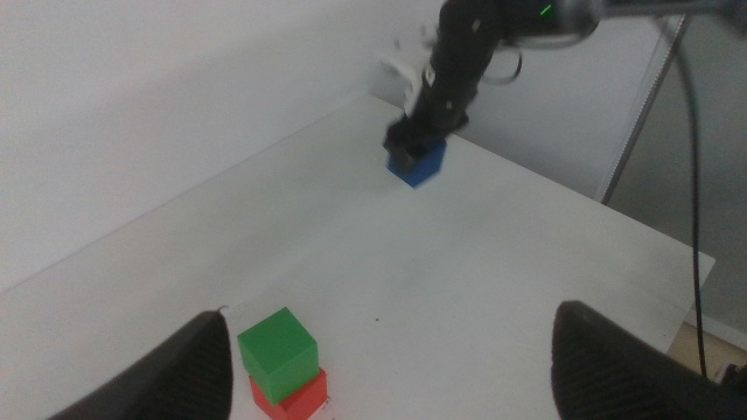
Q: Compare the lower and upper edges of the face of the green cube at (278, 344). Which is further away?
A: The upper edge
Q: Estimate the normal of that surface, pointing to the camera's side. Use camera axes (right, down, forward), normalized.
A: (0.06, -0.73, -0.68)
